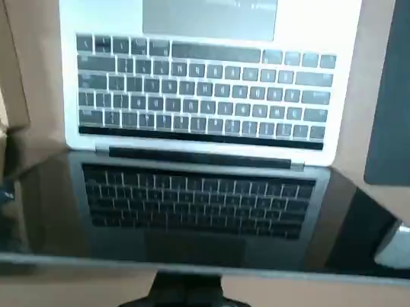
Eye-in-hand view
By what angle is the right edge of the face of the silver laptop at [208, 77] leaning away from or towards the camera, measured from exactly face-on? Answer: 0 deg
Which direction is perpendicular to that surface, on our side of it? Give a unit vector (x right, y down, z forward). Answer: [-0.01, 0.14, -0.99]
